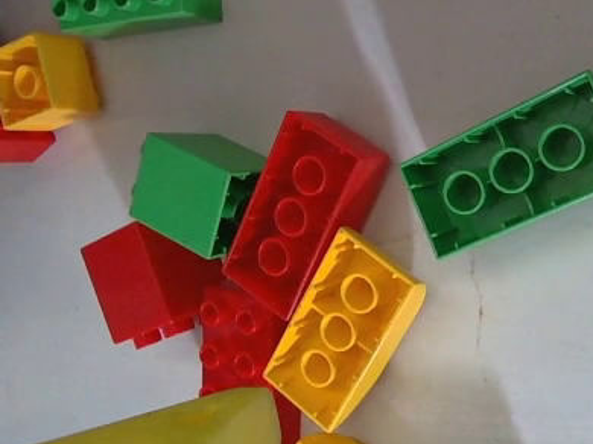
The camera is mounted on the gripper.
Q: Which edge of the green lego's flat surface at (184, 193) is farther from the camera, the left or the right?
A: Left
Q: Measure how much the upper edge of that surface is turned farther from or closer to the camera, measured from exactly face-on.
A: Closer by 7°
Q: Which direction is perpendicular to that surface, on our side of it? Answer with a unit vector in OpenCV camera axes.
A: (-0.60, 0.12, -0.79)
